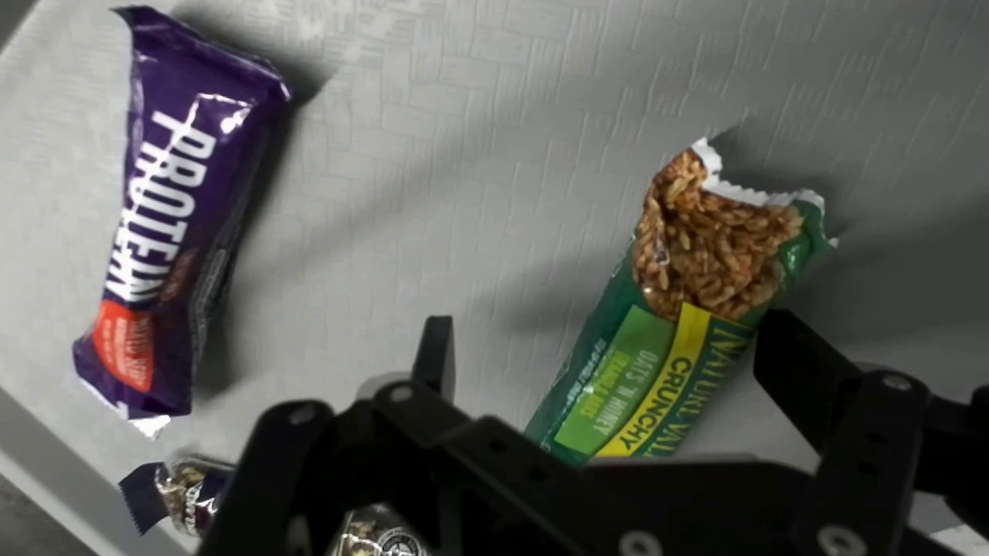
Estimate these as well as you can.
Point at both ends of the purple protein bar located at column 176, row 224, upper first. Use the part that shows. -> column 223, row 34 and column 129, row 419
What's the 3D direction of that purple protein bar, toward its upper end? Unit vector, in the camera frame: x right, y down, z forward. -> [0.41, -0.83, -0.38]
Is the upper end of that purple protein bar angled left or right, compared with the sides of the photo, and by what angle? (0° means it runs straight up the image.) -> 14 deg right
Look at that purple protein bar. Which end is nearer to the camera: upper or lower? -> upper
